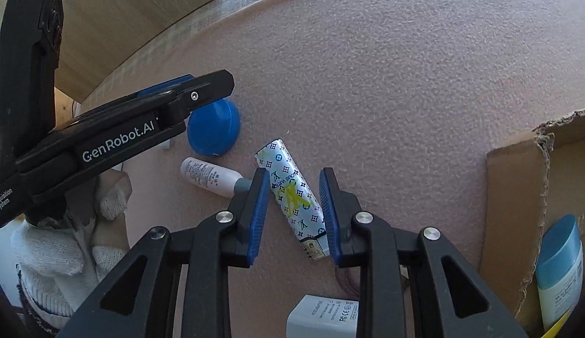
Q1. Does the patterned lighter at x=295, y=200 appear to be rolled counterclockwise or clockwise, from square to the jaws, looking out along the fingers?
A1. counterclockwise

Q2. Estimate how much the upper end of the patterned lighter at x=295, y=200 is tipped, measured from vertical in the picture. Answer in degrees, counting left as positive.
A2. 25

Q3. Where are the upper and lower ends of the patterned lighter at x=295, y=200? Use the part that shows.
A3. x=269, y=142 and x=323, y=257

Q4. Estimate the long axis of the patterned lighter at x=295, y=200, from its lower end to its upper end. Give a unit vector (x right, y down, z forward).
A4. x=-0.41, y=-0.89, z=0.21

